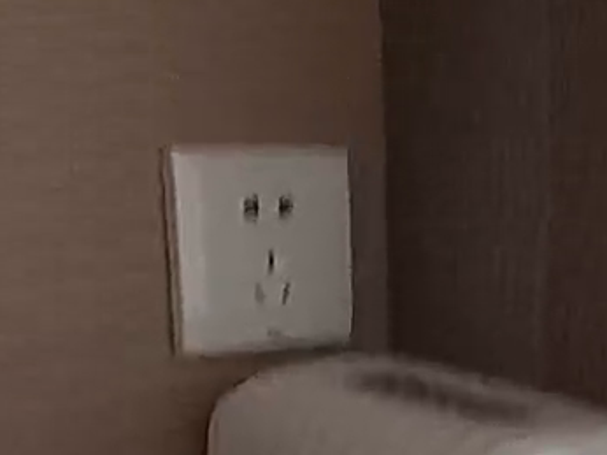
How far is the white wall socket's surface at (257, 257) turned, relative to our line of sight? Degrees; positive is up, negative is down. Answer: -3
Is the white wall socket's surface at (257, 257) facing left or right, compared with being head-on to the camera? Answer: right
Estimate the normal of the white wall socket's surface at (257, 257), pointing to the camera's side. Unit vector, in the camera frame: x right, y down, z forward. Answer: (0.61, 0.03, -0.79)
